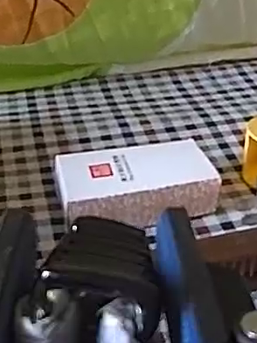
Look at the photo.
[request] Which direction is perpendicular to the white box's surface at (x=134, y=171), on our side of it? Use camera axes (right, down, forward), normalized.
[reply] [0.00, -0.79, -0.61]
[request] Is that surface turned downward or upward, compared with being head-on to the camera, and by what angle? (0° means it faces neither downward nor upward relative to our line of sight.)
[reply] up by 53 degrees
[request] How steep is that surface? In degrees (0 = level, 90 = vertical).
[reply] 2 degrees
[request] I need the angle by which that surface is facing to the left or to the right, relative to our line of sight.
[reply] 0 degrees
